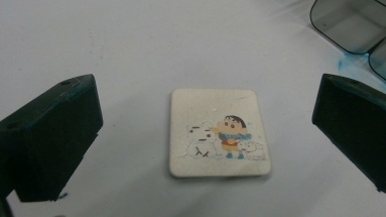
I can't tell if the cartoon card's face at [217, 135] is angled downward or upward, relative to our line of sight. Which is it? Upward
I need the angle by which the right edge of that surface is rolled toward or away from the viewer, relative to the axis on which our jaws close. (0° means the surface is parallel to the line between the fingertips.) Away from the viewer by 5°
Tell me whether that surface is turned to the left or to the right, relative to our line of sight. To the right
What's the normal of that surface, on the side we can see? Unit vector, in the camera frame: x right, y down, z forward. (0.07, -0.50, -0.86)
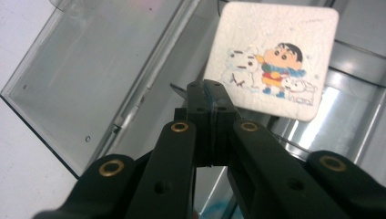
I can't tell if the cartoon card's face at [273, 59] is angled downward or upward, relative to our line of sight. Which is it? Upward
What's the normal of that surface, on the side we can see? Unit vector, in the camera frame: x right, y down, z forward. (-0.33, -0.14, -0.93)
